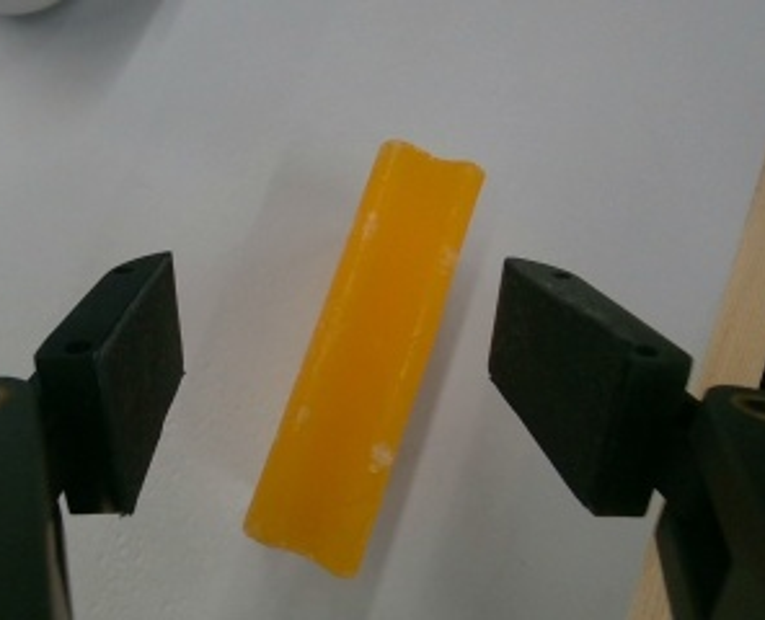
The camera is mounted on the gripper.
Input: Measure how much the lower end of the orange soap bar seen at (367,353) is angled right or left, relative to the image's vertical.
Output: Left by 19°.
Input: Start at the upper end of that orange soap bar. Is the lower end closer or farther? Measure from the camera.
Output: Closer.
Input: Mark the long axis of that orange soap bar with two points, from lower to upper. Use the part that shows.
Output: (297,558) and (435,152)
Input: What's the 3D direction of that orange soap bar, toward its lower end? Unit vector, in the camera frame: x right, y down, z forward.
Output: [-0.31, 0.91, -0.27]
